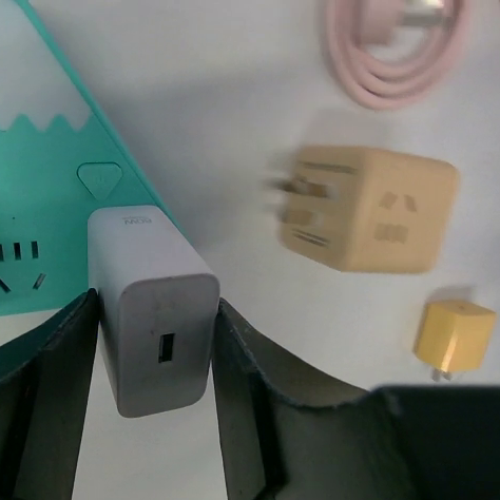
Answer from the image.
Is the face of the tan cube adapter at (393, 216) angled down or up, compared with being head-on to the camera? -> down
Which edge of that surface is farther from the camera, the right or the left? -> the right edge
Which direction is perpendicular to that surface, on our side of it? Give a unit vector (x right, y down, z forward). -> [0.46, 0.24, -0.85]
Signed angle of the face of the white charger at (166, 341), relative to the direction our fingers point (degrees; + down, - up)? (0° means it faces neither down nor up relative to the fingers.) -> -25
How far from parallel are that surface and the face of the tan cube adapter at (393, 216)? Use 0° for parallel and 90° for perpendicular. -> 10°
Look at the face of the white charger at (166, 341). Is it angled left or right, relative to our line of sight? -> right
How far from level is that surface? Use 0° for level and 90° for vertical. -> 9°
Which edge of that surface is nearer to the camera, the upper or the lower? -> the upper edge
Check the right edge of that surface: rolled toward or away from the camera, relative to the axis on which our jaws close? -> away from the camera
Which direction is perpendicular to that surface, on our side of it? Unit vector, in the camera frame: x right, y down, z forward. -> [0.43, 0.40, -0.81]
